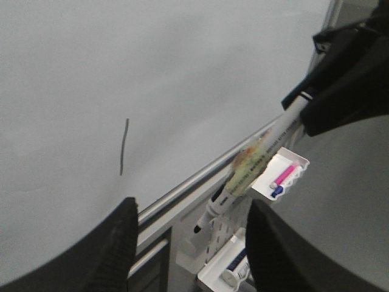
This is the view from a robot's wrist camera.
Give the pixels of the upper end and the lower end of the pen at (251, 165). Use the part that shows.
(310, 95) and (195, 232)
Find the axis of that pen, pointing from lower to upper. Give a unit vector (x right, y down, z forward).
(0.60, -0.77, -0.22)
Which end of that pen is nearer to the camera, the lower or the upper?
Upper
